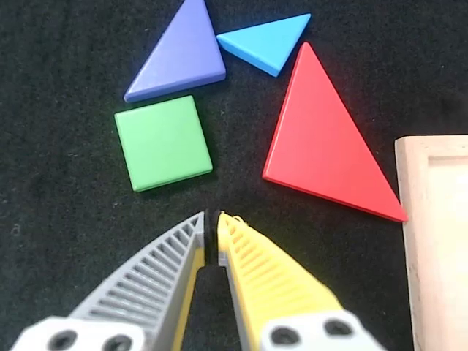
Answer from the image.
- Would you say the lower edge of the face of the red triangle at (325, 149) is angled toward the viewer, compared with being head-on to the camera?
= Yes.
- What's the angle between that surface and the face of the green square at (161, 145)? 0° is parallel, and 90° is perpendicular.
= 3 degrees.
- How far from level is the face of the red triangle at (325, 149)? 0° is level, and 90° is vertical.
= 1 degree.
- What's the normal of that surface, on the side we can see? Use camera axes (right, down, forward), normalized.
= (0.02, -0.19, -0.98)
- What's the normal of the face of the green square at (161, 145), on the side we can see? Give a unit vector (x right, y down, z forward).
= (0.04, -0.14, -0.99)
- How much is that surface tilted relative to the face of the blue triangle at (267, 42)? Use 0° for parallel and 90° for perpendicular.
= 3 degrees.
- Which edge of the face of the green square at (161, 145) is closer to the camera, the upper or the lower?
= The lower edge.
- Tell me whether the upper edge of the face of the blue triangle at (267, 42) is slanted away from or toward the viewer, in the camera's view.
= Away from the viewer.
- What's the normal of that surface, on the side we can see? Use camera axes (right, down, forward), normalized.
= (0.01, -0.19, -0.98)
